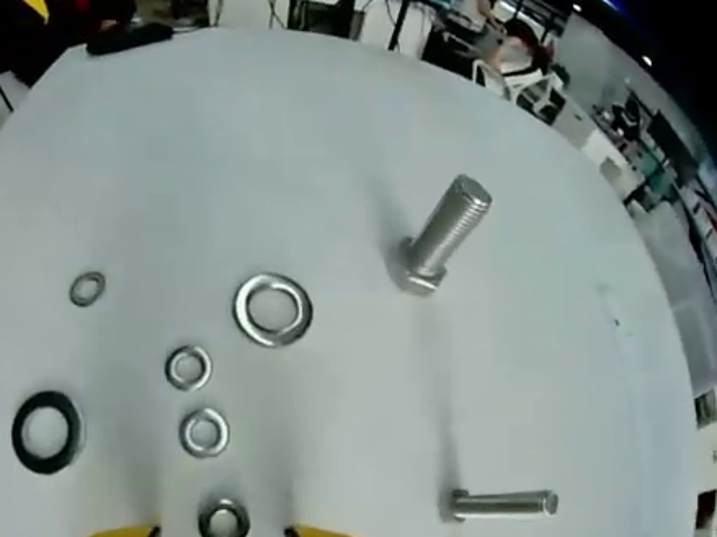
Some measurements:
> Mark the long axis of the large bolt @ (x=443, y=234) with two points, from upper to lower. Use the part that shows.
(x=475, y=181) and (x=408, y=287)
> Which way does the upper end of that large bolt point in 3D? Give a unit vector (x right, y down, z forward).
(0.31, -0.62, -0.72)
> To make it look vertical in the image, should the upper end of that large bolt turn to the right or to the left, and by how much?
turn it 32 deg to the left
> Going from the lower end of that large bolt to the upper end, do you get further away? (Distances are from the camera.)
no
